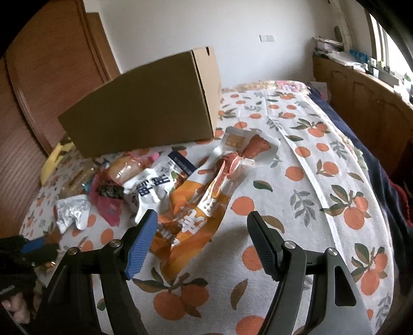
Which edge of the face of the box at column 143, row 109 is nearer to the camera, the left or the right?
the right edge

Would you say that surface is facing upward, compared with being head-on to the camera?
no

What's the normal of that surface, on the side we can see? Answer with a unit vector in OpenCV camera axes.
x=-0.12, y=0.73, z=-0.68

